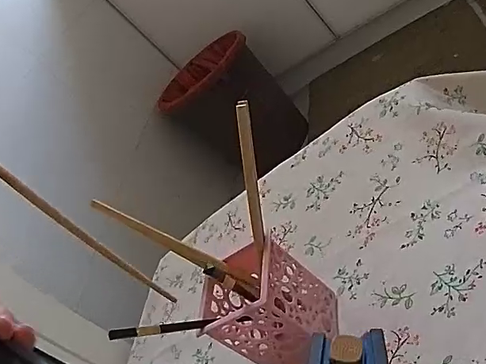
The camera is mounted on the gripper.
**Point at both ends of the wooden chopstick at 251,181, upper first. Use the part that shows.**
241,100 and 262,261

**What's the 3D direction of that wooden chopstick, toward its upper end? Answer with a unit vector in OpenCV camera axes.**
x=-0.13, y=-0.97, z=-0.19

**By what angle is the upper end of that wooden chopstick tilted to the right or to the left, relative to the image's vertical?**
Left by 7°.

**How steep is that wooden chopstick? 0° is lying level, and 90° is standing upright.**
48°.

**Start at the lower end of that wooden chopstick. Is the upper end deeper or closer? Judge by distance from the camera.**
Closer.

